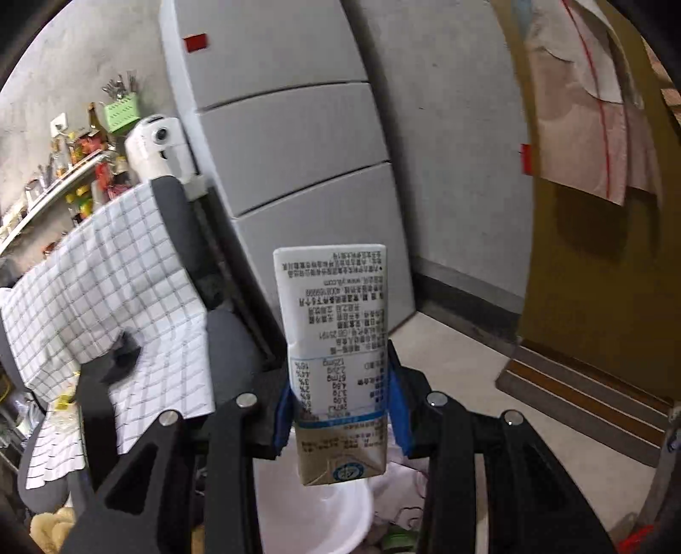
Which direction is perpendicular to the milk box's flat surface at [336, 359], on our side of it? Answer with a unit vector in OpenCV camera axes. (0.19, -0.04, -0.98)
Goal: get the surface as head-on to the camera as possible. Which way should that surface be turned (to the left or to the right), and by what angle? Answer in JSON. {"turn": "left", "degrees": 10}
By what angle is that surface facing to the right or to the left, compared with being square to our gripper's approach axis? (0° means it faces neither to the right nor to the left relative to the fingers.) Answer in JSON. {"direction": "right", "degrees": 11}
